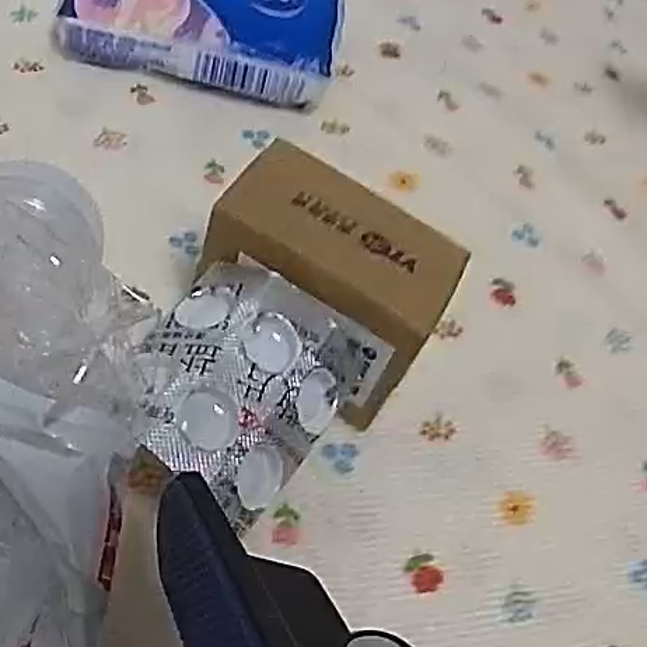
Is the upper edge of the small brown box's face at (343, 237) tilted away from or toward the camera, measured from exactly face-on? away
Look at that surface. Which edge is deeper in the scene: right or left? right
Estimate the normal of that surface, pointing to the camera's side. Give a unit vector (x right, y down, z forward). (0.30, -0.57, -0.76)
